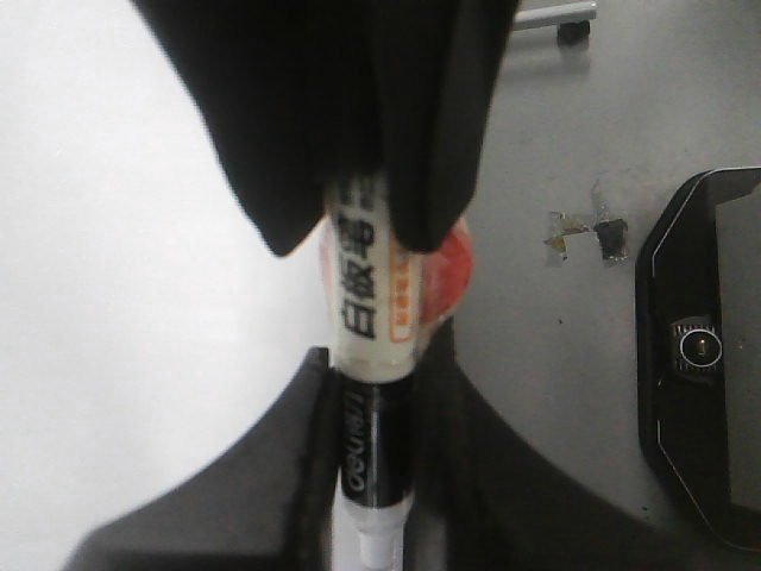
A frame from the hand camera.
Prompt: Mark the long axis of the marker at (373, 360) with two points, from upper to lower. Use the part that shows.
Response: (368, 175) and (378, 570)

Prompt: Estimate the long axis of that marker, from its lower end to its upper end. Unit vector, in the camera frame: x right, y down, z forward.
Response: [-0.02, -0.90, -0.44]

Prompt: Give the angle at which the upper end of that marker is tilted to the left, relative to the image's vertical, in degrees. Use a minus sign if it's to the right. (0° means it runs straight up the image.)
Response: 1

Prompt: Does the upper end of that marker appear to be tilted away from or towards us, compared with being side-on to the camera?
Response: Towards.

